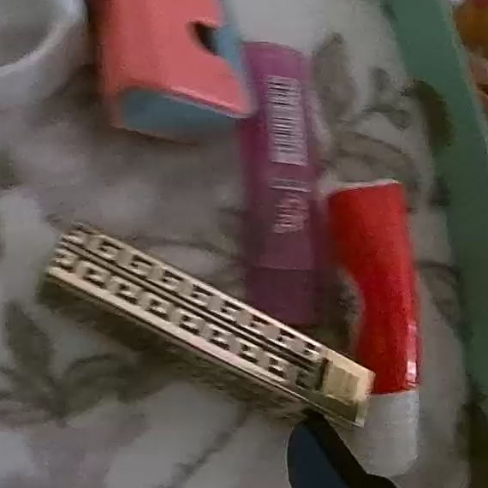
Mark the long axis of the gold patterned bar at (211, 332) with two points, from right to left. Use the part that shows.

(367, 412) and (53, 252)

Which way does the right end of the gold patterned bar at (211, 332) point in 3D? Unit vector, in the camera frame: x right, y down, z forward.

x=0.86, y=0.46, z=0.23

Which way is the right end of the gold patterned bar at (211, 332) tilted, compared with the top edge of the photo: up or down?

Down

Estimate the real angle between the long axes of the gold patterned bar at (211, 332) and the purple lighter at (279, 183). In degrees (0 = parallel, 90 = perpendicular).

69 degrees

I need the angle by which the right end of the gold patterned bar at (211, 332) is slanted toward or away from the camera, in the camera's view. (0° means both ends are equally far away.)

16 degrees away

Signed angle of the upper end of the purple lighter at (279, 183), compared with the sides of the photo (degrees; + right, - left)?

0

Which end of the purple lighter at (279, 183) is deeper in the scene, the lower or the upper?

Upper

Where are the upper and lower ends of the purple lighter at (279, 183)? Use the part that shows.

(275, 41) and (275, 325)

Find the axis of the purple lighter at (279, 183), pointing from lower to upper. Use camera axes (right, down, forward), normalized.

x=0.05, y=-0.97, z=0.23

